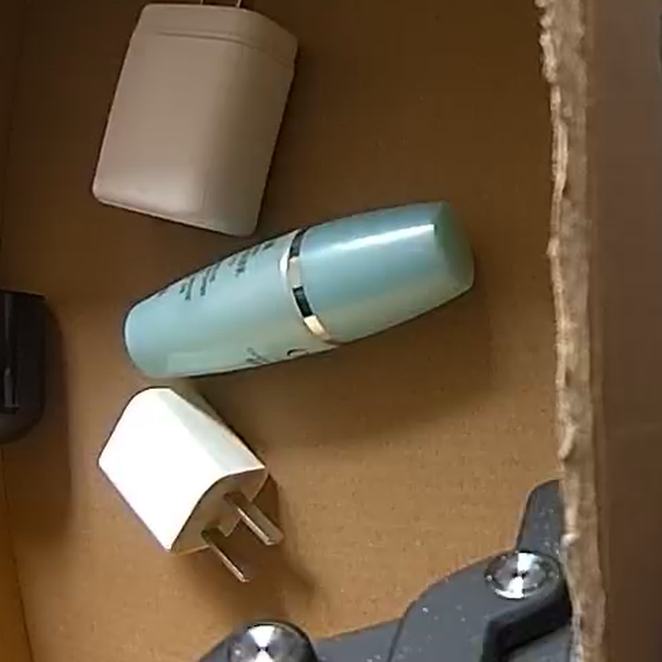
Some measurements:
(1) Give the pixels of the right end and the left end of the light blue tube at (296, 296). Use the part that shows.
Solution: (468, 244) and (127, 349)
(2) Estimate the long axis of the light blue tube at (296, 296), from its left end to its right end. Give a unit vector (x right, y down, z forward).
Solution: (0.84, -0.24, -0.49)
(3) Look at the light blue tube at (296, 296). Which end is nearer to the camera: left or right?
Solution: Right.
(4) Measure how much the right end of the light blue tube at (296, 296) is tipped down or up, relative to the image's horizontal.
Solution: Up by 17 deg.
